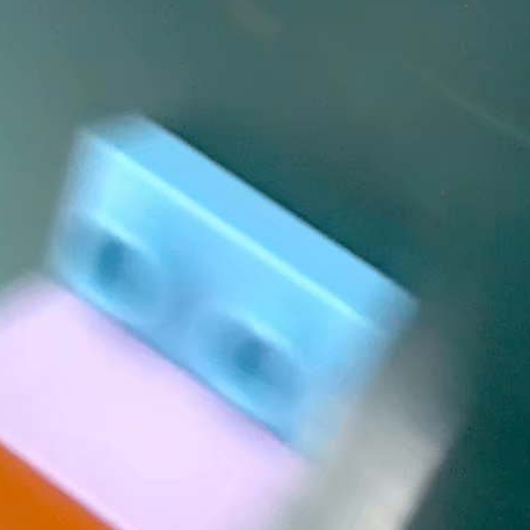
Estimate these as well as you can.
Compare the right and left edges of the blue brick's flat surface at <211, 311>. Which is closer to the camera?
The right edge.
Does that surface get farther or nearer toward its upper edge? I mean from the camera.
Nearer.
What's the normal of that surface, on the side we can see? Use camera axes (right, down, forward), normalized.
(-0.37, 0.24, -0.90)
